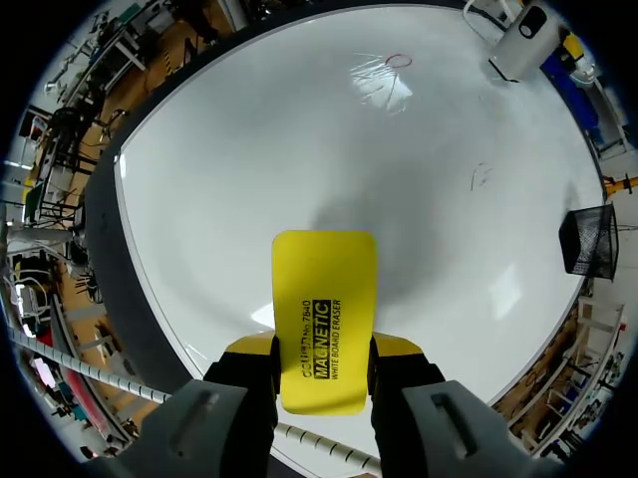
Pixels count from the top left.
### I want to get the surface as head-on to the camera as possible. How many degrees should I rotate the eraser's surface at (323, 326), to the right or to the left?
0 degrees

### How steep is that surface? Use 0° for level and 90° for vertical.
3 degrees

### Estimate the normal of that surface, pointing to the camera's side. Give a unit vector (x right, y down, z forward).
(-0.02, -0.04, -1.00)

